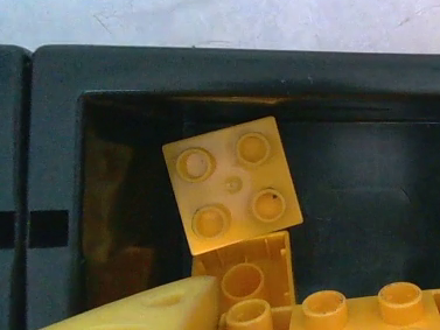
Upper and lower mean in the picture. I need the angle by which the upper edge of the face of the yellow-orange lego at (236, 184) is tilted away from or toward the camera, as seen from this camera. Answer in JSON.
{"direction": "toward", "degrees": 4}
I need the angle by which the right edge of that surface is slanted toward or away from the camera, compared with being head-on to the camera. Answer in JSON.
{"direction": "toward", "degrees": 6}
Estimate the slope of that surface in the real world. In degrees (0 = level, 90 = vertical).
1°
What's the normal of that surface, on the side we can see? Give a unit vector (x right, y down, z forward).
x=-0.13, y=0.04, z=-0.99
